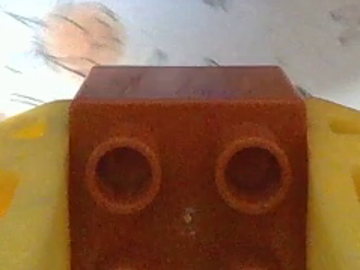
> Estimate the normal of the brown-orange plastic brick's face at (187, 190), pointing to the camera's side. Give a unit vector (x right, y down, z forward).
[-0.03, 0.29, -0.96]
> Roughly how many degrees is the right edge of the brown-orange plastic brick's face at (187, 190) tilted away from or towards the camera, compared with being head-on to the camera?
1° towards the camera.
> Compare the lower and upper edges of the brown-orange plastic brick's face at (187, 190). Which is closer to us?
The upper edge.
